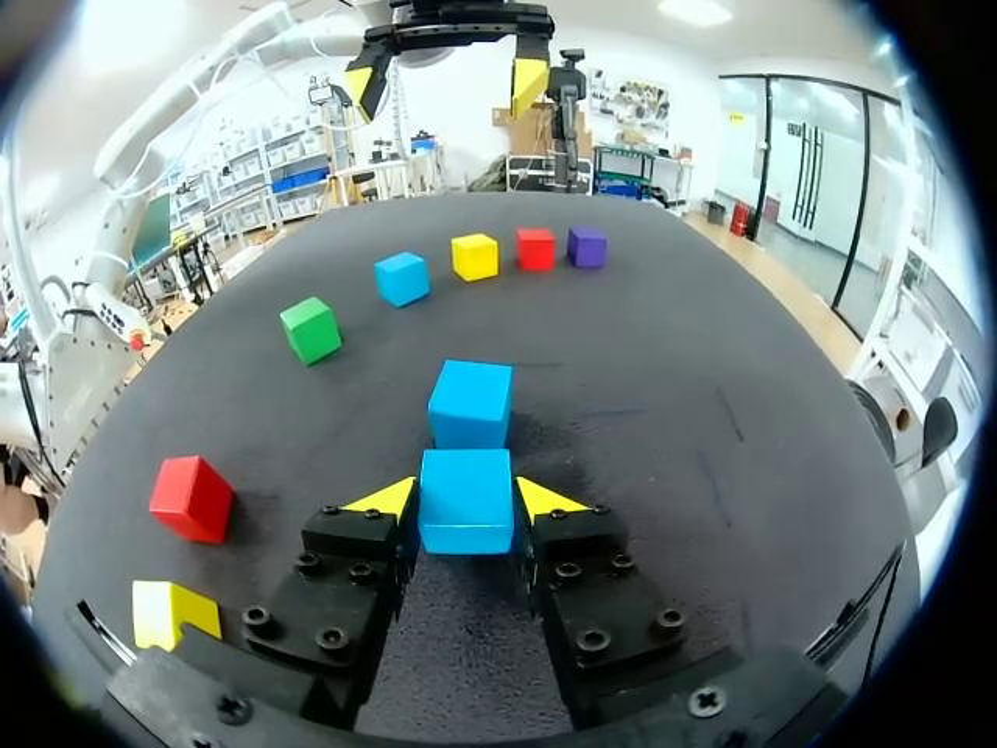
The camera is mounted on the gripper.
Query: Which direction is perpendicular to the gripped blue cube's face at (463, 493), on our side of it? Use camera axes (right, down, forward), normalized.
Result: (0.03, -0.77, -0.63)
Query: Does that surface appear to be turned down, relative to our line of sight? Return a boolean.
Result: false
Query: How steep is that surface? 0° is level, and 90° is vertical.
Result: 4°
